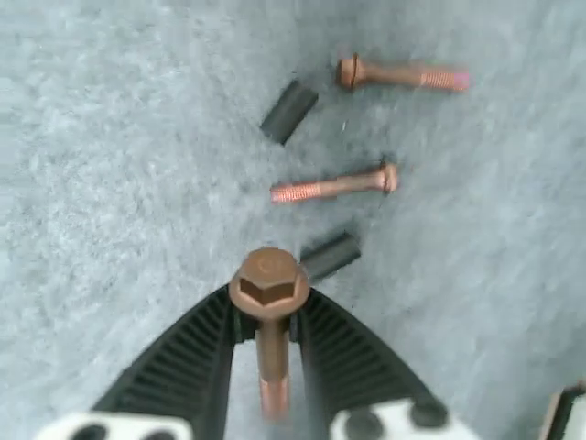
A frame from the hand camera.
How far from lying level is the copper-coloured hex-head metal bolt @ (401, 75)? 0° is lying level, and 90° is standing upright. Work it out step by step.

Ends: right (469, 79); left (337, 71)
Axis, left to right (right, down, forward): [0.99, 0.01, 0.15]
Up: [0.01, 0.14, -0.99]
Result: 8 degrees

